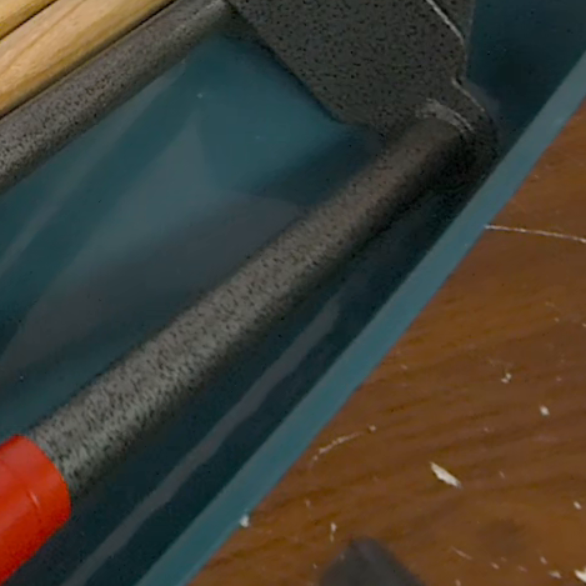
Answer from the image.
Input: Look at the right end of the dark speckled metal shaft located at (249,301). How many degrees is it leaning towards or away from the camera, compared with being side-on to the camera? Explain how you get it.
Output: Ends: right (462,121); left (50,470)
Axis, left to right (right, down, forward): x=0.53, y=-0.46, z=0.71
Result: 47 deg away
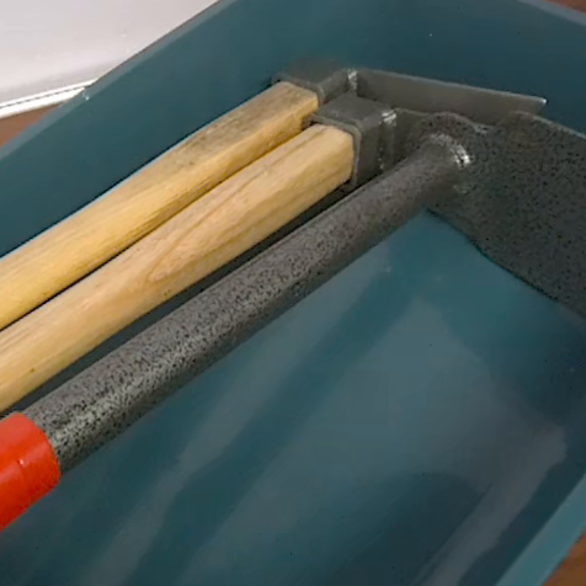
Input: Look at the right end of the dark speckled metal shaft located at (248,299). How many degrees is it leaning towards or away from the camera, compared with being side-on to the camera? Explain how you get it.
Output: Ends: right (464,146); left (44,444)
Axis, left to right (right, down, forward): x=0.63, y=-0.44, z=0.65
Result: 41 deg away
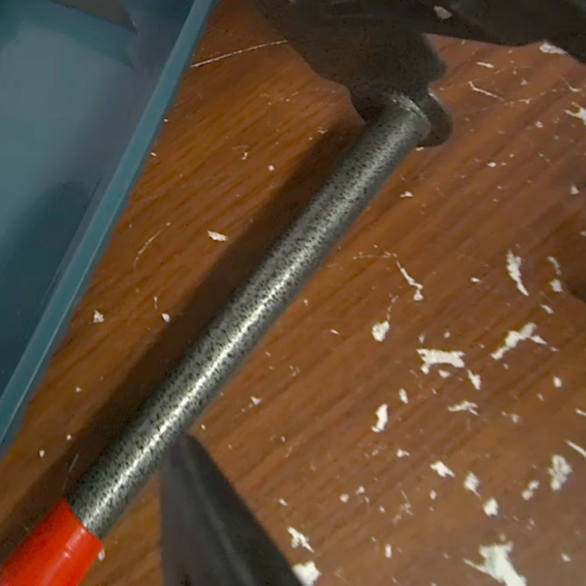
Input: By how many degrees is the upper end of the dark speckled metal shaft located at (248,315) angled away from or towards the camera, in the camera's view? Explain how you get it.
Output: Ends: upper (418,105); lower (80,521)
Axis, lower to upper (right, down, forward): x=0.60, y=-0.74, z=0.30
Result: 16 deg away
